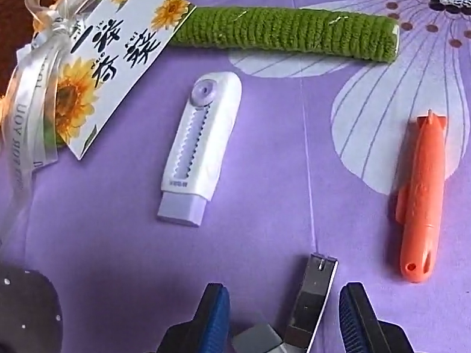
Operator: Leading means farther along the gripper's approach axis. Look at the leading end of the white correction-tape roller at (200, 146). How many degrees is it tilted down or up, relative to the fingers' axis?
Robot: 62° up
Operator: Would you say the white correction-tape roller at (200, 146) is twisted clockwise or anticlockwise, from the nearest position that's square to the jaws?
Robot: clockwise
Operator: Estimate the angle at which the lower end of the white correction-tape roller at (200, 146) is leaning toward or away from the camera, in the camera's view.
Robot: 18° toward
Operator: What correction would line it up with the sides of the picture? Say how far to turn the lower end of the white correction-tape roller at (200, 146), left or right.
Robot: turn it 16° right
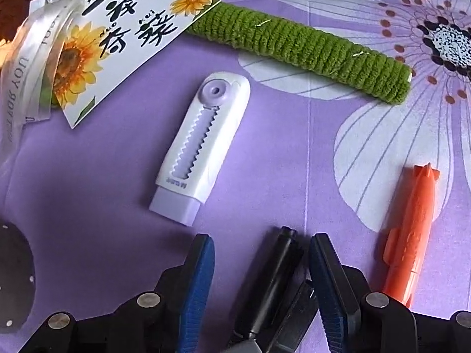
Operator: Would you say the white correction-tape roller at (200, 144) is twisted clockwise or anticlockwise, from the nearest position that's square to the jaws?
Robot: clockwise
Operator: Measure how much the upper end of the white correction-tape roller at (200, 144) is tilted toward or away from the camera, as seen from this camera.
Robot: 15° away
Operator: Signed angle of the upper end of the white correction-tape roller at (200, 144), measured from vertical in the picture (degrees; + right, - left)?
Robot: 24
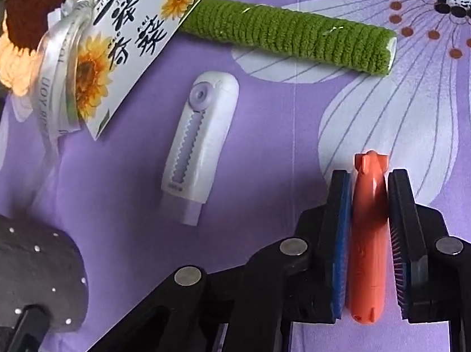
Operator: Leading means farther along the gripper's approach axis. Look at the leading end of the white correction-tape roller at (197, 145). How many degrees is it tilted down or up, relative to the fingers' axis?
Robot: 55° up
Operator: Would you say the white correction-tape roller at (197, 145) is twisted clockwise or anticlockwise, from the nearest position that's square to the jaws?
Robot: clockwise
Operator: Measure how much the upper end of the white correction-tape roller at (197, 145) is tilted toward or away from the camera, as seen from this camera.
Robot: 4° away
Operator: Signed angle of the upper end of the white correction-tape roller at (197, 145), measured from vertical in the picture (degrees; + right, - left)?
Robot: 17
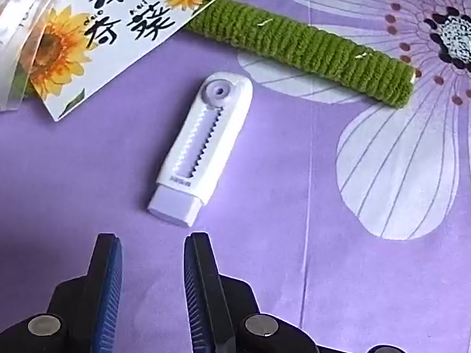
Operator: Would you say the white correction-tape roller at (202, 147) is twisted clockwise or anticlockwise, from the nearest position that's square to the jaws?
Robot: clockwise
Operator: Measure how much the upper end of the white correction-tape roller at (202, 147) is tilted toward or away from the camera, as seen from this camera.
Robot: 20° away
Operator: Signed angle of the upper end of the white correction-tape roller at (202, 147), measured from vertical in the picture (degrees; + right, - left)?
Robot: 26
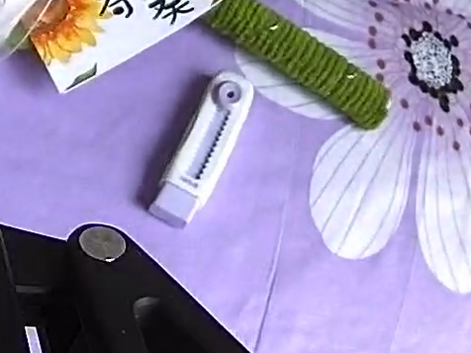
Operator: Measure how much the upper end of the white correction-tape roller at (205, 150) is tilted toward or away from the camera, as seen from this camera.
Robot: 26° away
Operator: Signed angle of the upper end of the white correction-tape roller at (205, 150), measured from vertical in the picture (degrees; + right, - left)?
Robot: 26
